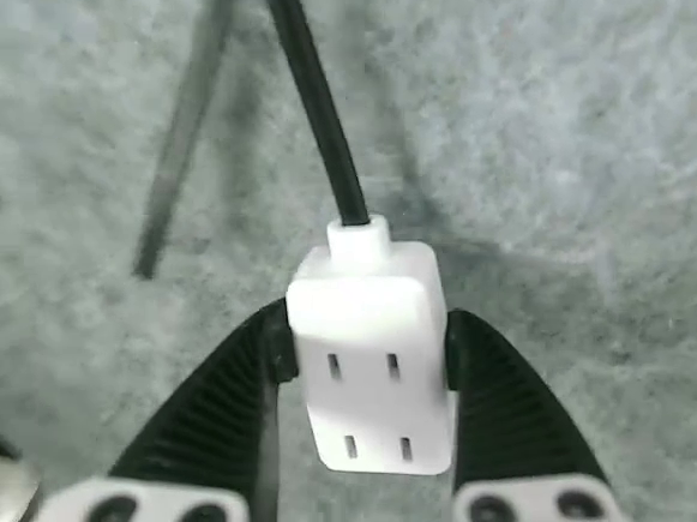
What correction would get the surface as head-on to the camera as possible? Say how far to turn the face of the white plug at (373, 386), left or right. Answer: turn it right by 12 degrees
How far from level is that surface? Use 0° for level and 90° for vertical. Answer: 9 degrees
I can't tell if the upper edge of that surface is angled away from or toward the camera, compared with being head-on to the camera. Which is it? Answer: toward
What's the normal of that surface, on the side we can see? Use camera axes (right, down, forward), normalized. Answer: x=-0.21, y=0.43, z=-0.88
